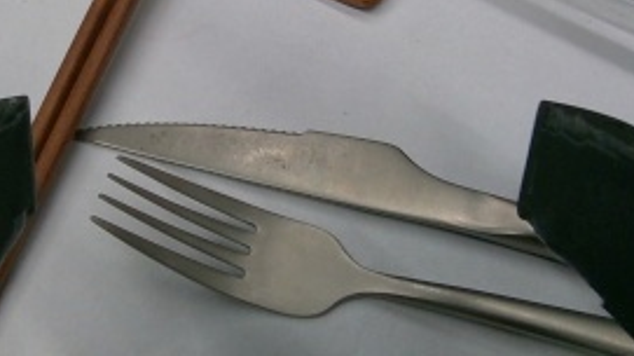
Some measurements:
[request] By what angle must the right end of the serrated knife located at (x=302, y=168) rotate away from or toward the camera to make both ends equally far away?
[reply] turn it 7 degrees away from the camera
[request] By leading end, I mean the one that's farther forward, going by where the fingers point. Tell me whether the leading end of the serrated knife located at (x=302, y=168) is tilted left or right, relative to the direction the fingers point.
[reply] left
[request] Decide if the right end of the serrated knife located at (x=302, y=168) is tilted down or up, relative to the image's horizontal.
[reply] down
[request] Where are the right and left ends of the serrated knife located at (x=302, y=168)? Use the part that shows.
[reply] (x=560, y=222) and (x=83, y=120)
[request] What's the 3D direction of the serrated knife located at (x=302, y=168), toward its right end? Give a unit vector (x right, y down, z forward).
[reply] (0.98, 0.20, -0.08)
